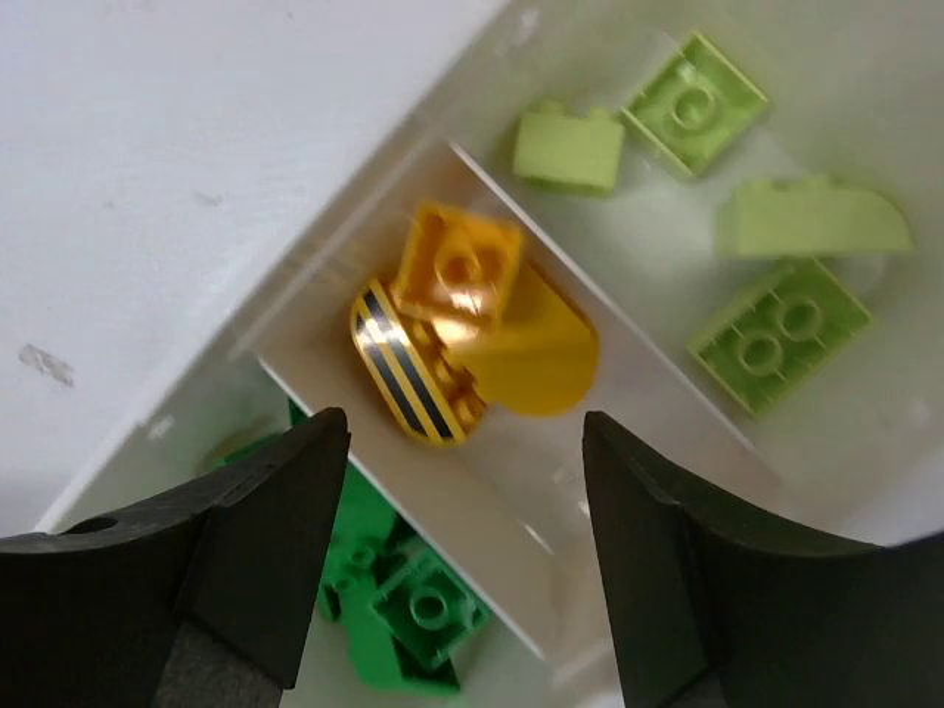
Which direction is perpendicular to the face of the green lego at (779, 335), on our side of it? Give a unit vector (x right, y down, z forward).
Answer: x=-0.23, y=0.21, z=-0.95
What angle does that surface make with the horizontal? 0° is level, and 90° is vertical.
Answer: 4 degrees
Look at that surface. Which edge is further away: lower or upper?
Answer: lower
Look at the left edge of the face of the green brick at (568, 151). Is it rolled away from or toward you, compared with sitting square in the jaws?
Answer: away
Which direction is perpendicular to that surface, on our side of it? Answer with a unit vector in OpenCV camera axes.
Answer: x=-0.22, y=0.18, z=-0.96
